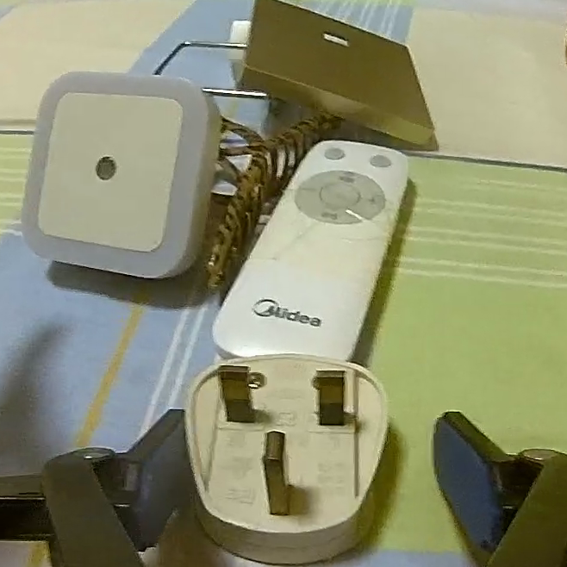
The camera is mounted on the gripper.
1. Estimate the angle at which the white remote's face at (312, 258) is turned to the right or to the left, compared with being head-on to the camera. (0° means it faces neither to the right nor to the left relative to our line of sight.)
0 degrees
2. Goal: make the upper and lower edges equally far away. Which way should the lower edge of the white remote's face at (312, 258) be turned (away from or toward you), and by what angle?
Turn it 48 degrees away from me
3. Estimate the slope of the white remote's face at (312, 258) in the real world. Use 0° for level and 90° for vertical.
1 degree
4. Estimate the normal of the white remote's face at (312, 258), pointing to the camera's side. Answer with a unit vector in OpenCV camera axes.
(-0.03, -0.72, -0.69)
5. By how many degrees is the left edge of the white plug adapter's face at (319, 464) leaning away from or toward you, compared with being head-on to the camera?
0 degrees
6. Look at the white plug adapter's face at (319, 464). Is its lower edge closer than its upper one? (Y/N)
Y
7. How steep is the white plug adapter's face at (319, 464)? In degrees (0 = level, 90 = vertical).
2 degrees
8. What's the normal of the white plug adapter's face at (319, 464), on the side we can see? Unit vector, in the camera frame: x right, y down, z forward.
(-0.03, -0.67, -0.74)
